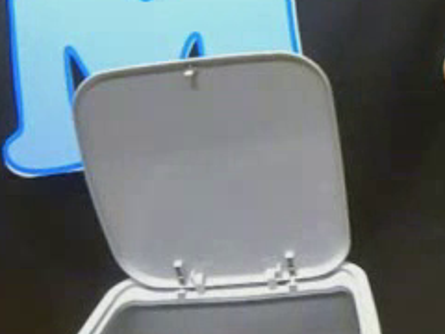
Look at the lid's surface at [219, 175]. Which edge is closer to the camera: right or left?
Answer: right
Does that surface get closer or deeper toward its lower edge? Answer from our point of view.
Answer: deeper
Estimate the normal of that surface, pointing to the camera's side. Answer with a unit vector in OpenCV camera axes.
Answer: x=-0.16, y=0.41, z=-0.90
